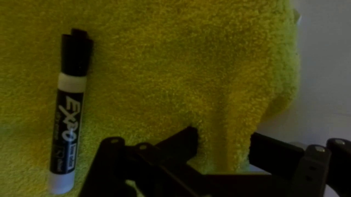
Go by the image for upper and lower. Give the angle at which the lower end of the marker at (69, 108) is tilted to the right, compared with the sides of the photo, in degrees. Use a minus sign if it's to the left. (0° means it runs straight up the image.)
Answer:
-7
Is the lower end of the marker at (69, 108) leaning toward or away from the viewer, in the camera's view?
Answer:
away from the viewer
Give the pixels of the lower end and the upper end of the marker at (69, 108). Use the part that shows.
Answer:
(59, 193) and (78, 29)
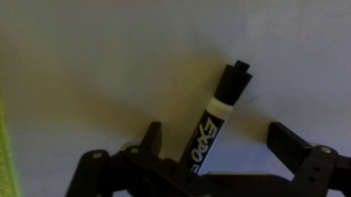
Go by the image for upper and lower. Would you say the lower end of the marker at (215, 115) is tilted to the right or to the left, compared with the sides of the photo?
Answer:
to the left
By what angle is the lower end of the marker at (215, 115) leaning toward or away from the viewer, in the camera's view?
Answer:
away from the viewer by 19°
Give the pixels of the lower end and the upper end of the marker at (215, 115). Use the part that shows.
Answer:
(187, 168) and (244, 62)
